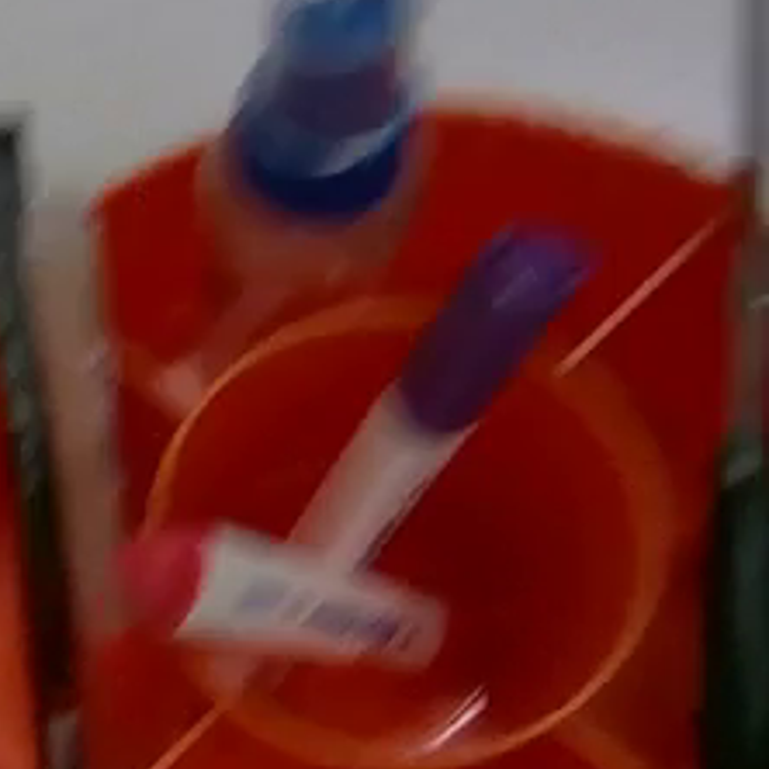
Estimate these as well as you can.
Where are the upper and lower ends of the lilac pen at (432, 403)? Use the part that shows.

(555, 233) and (320, 560)

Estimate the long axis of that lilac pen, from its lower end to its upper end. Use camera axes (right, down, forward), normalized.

[0.40, -0.67, -0.62]

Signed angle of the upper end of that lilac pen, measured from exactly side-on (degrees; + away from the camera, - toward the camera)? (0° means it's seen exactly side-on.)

-39

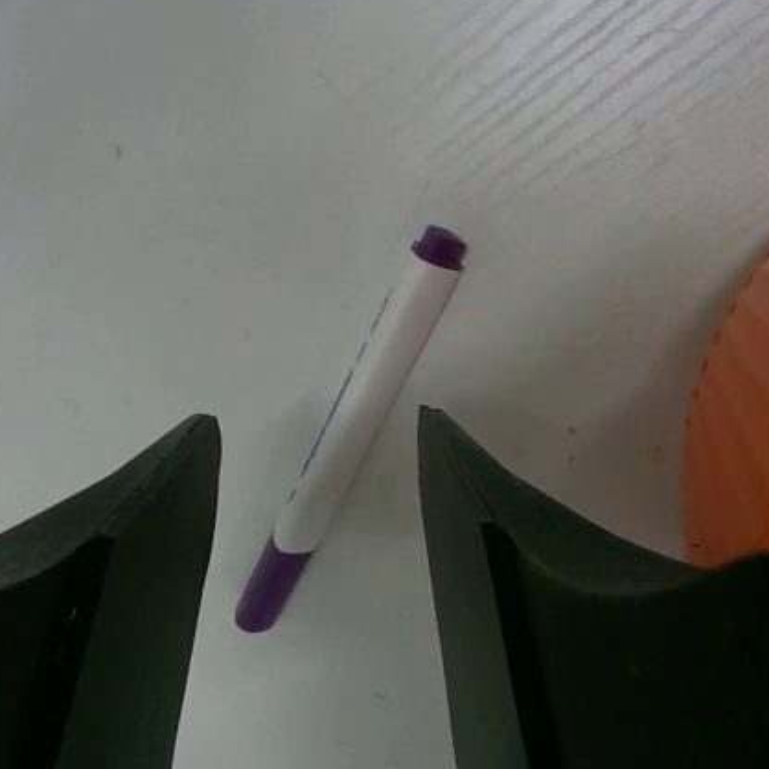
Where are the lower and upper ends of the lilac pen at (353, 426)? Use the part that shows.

(248, 631) and (451, 231)

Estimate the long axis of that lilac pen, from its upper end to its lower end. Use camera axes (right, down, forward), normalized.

[-0.43, 0.84, 0.33]

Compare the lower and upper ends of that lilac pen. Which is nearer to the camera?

upper

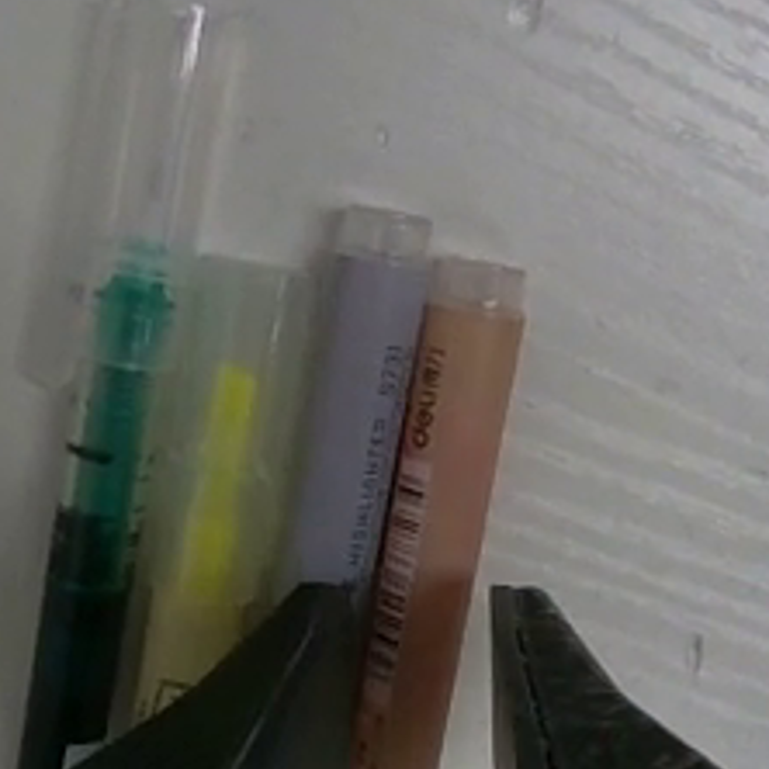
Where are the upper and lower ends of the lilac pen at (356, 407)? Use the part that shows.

(392, 211) and (321, 601)

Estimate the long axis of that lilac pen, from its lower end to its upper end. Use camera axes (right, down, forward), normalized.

[0.18, -0.98, -0.03]

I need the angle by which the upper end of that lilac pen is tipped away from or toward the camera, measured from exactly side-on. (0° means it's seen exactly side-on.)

3° toward

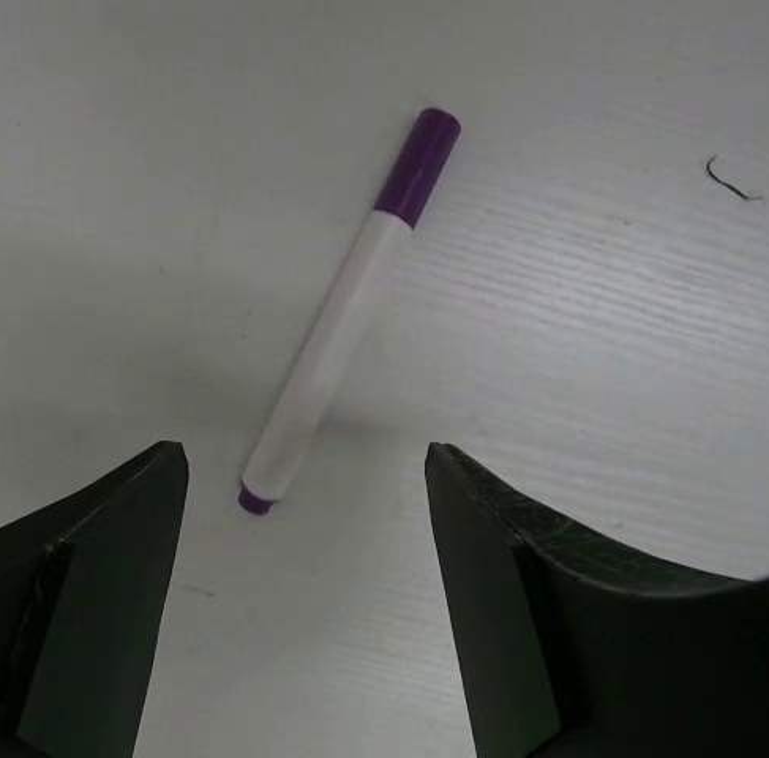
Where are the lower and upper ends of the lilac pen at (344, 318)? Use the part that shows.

(253, 512) and (442, 111)

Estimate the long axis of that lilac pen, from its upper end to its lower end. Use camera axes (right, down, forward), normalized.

[-0.44, 0.89, 0.12]

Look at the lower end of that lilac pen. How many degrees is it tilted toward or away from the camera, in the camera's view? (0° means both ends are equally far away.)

4° away

